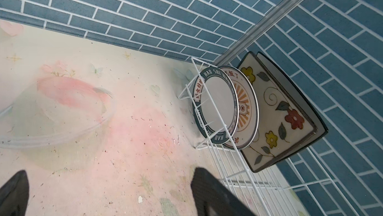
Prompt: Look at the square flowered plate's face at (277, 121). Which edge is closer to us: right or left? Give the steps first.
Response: Normal (right, down, forward): x=-0.88, y=0.07, z=-0.47
Result: Right

